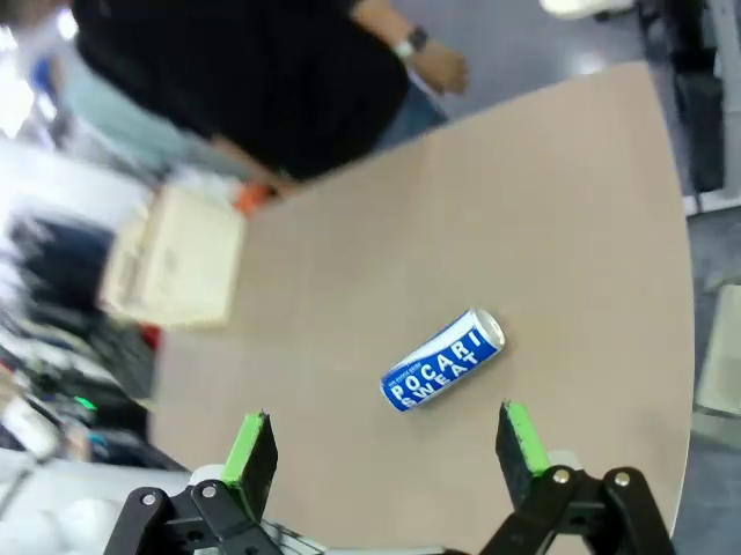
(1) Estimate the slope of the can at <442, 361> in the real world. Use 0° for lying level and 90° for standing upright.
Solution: 1°.
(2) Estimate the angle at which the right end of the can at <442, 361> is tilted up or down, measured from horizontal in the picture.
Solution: 35° up.
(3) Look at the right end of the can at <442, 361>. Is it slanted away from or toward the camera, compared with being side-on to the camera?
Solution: Toward.
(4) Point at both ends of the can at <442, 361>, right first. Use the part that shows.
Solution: <496, 322> and <387, 398>
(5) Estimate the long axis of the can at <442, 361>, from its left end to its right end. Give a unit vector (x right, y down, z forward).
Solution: x=0.68, y=-0.60, z=-0.42
